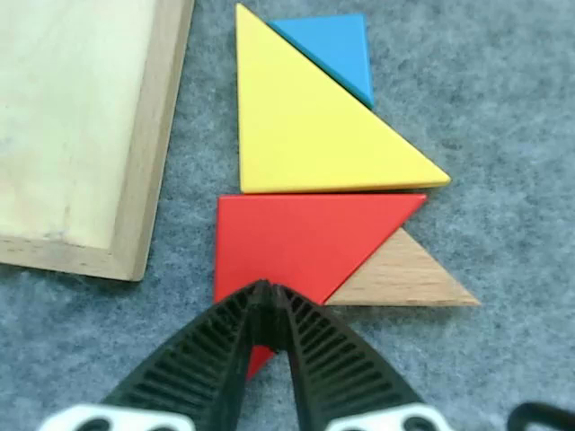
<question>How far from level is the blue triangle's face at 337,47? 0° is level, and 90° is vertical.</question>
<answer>1°</answer>
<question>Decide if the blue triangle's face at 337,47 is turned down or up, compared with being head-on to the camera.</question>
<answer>up</answer>
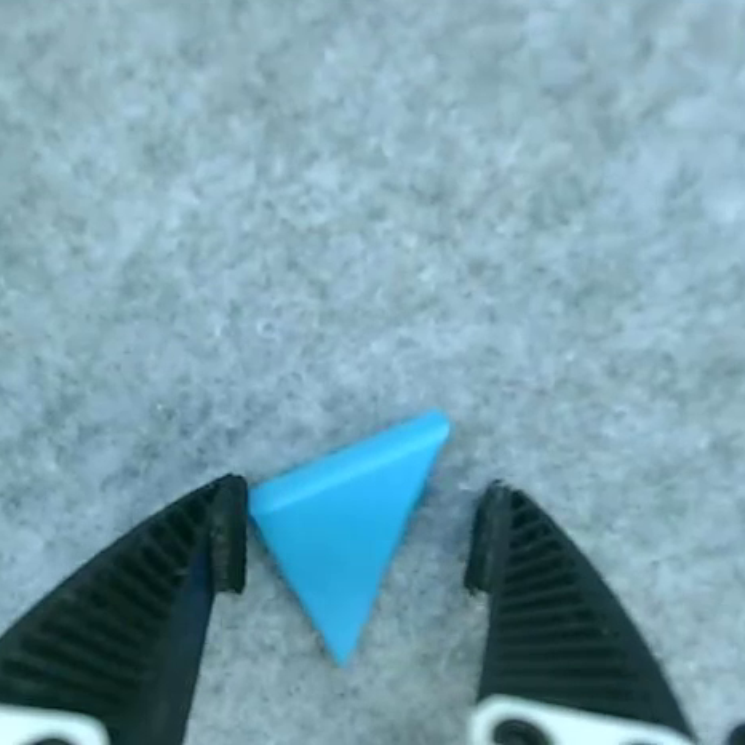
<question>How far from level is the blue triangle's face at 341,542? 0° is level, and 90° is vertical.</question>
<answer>1°</answer>
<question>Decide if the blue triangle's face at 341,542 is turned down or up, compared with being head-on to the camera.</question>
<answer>down</answer>
